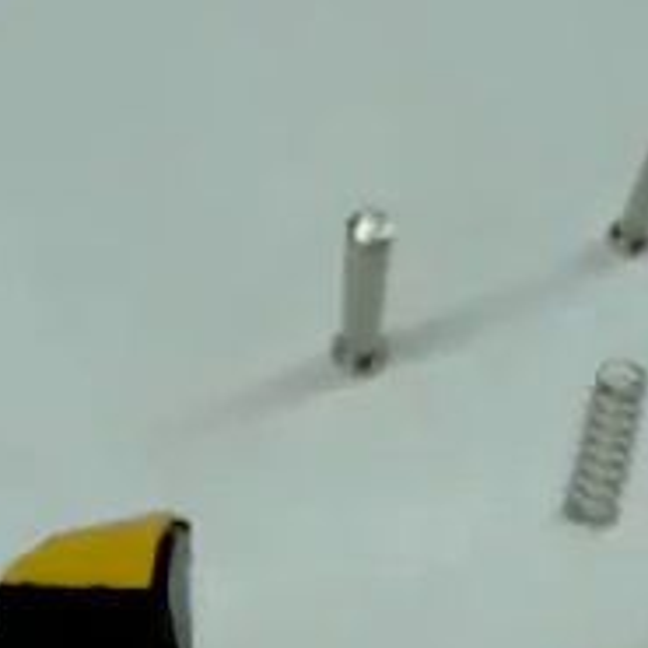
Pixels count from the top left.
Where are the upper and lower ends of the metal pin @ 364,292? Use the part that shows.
370,211 and 358,373
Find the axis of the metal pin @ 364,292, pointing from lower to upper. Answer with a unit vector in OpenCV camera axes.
x=0.01, y=-0.59, z=-0.81
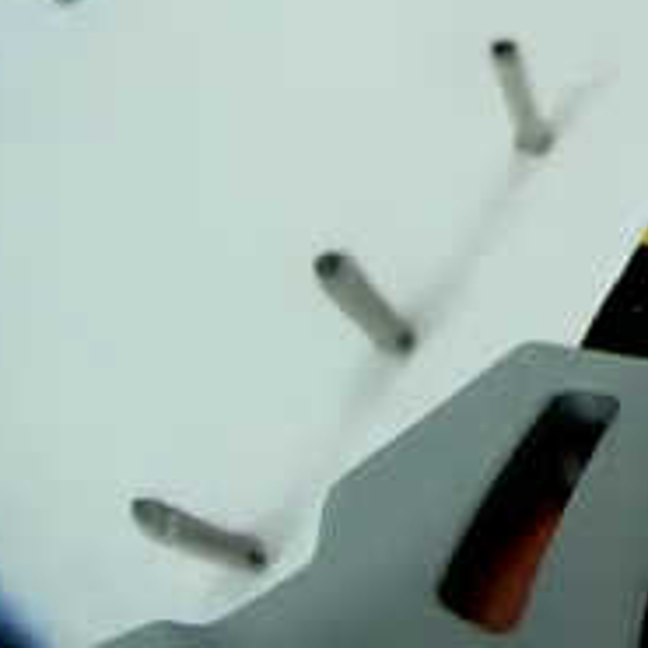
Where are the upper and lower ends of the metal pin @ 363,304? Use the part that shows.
320,254 and 408,351
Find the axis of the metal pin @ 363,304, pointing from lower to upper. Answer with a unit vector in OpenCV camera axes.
x=-0.42, y=-0.40, z=-0.81
